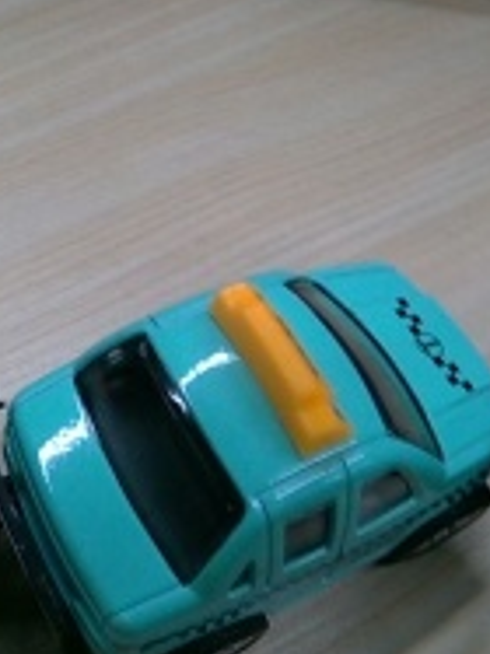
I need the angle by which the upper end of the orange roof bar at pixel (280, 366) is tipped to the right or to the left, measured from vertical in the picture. Left by 34 deg.
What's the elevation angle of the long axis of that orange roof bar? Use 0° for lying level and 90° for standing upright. 0 deg.
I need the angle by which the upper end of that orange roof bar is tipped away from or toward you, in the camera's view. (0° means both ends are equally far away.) Away by 22 deg.
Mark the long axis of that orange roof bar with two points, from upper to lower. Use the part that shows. (227, 287) and (333, 446)
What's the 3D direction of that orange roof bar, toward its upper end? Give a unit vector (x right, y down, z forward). x=-0.50, y=-0.75, z=0.43
